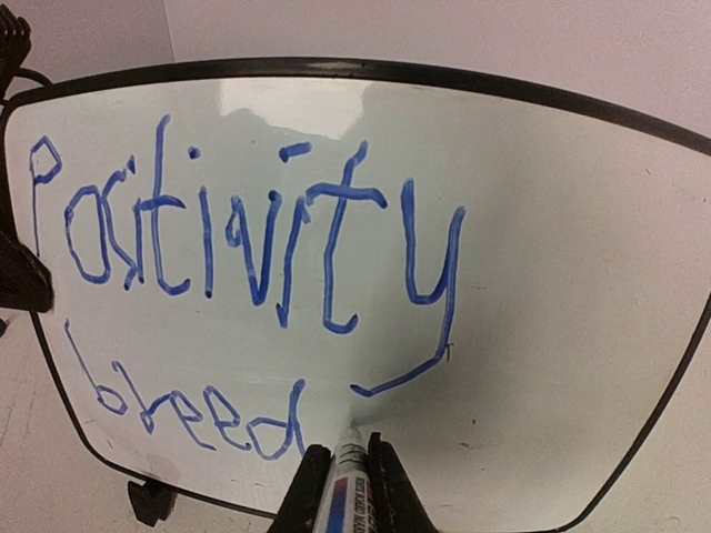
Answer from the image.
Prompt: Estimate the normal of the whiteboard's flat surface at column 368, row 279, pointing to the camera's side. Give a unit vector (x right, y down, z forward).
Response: x=-0.11, y=0.37, z=-0.92

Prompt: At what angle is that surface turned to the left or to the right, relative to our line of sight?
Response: 5° left

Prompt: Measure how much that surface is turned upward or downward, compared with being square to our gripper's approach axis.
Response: 4° up

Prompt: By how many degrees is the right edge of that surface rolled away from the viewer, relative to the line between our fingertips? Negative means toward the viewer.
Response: -8

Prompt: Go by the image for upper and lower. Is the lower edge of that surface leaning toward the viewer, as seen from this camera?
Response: nope

